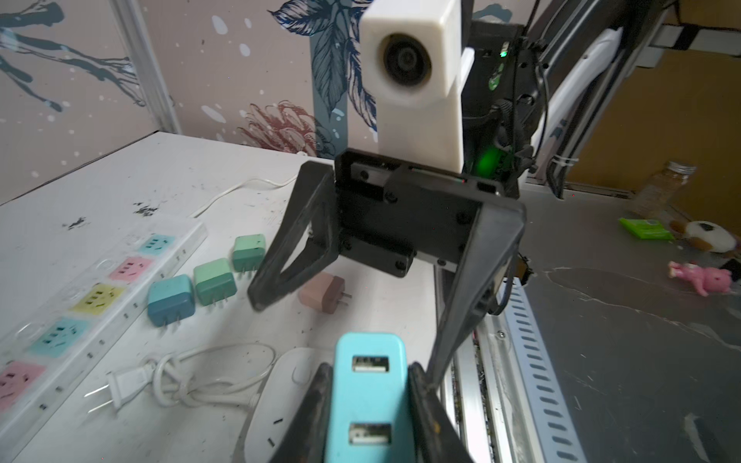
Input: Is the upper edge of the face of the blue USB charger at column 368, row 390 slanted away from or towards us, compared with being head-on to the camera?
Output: away
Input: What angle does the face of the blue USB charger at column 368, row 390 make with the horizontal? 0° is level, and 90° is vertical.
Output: 8°
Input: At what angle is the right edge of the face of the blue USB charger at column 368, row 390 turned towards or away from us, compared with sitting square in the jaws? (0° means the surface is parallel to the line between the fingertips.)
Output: away by 3°
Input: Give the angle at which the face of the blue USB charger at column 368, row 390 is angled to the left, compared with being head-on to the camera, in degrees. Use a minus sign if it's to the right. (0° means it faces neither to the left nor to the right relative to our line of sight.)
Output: -3
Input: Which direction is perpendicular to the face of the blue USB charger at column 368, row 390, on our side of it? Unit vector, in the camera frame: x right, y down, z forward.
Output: x=0.06, y=-0.67, z=-0.74
